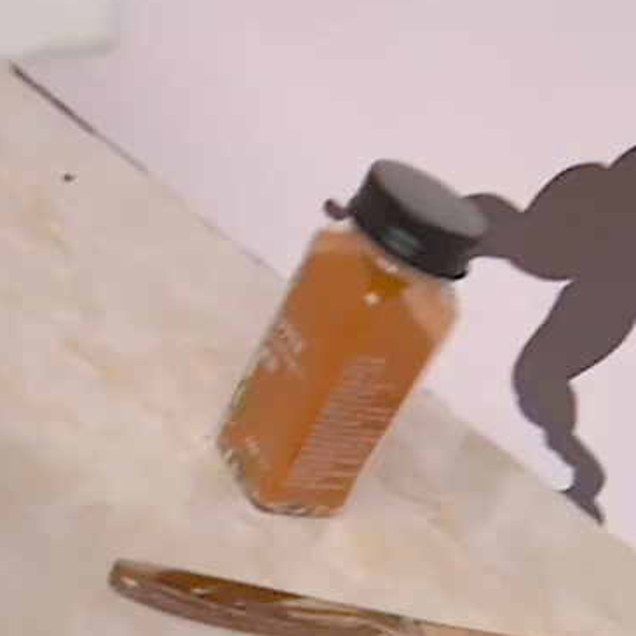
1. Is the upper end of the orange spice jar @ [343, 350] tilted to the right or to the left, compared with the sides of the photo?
right
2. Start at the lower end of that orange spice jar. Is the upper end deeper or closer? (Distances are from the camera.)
closer
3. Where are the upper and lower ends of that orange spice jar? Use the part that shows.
[432, 176] and [262, 507]
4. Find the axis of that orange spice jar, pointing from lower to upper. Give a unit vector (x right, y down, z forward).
x=0.44, y=-0.84, z=-0.32
